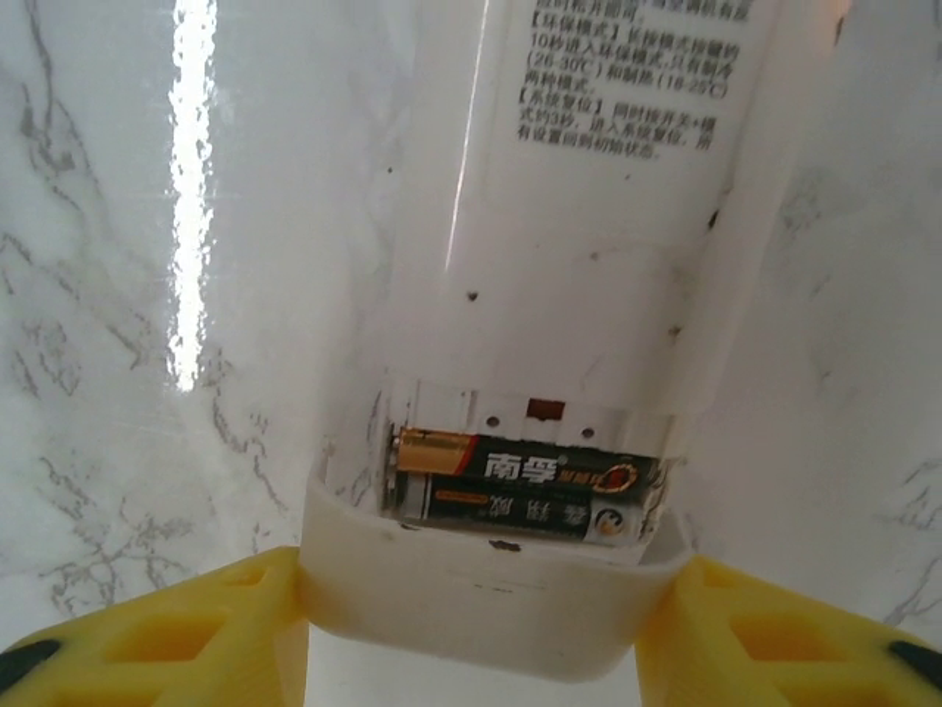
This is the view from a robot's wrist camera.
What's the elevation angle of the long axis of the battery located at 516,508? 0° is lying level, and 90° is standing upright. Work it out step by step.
Ends: right 641,525; left 395,491
Axis, left to right (right, down, forward): [0.98, 0.16, 0.09]
Up: [0.03, 0.38, -0.93]
Result: 0°

